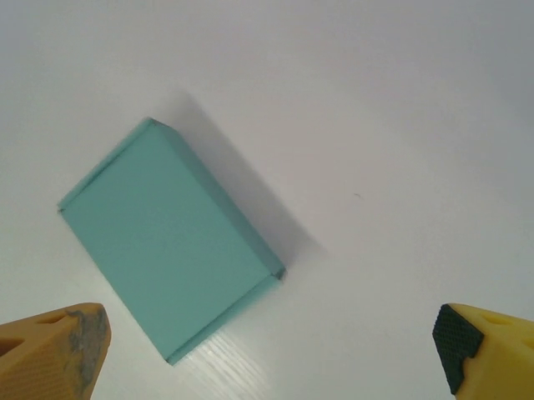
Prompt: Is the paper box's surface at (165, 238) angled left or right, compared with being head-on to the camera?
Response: left

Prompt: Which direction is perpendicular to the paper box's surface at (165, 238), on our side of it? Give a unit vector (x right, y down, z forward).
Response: x=-0.20, y=-0.04, z=-0.98

